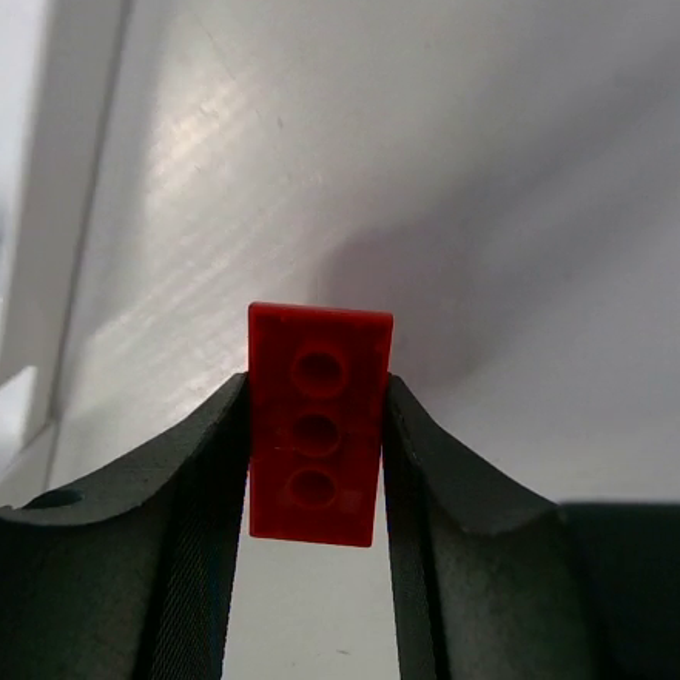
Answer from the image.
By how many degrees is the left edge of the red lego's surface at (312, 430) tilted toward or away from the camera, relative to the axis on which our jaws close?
Away by 1 deg.
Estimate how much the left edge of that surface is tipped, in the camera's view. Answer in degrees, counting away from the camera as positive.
5
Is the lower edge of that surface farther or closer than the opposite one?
Farther.
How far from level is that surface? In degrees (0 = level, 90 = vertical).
1 deg.
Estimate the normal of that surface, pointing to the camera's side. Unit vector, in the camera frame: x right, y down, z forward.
[-0.03, 0.37, -0.93]
